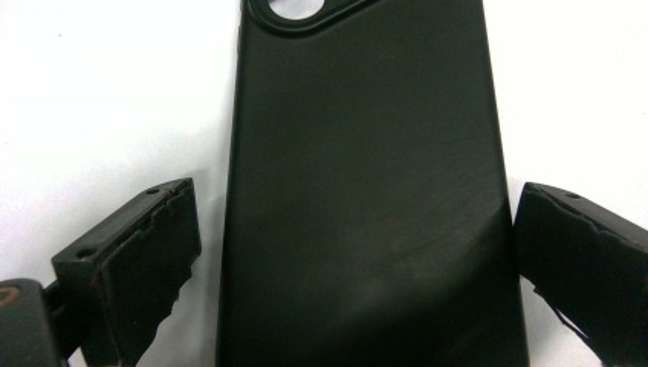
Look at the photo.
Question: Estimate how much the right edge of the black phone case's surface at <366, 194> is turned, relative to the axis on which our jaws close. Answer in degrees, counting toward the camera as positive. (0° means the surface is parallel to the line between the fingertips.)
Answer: 3

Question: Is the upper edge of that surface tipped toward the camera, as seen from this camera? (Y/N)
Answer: N

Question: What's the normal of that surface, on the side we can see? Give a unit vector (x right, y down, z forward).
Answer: (-0.06, -0.19, -0.98)

